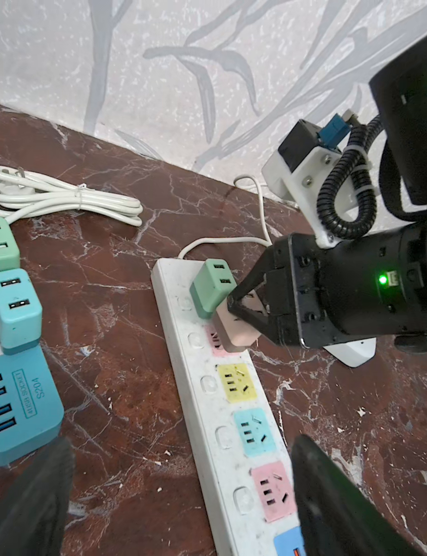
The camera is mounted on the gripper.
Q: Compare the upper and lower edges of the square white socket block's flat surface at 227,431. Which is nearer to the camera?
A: the lower edge
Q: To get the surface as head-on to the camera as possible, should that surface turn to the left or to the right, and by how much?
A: turn it 30 degrees to the left
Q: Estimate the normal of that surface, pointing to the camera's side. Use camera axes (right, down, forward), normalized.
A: [0.45, -0.62, -0.64]
